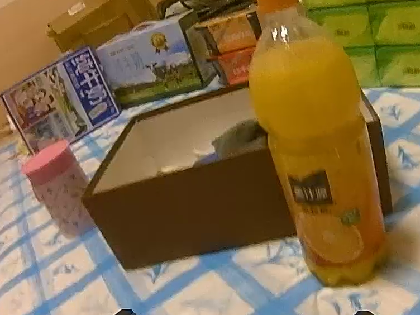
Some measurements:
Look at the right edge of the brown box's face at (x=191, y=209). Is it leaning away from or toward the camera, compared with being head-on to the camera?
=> Toward the camera
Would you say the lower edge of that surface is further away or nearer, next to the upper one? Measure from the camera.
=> Further away
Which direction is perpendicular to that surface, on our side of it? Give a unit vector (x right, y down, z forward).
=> (-0.11, 0.49, -0.86)
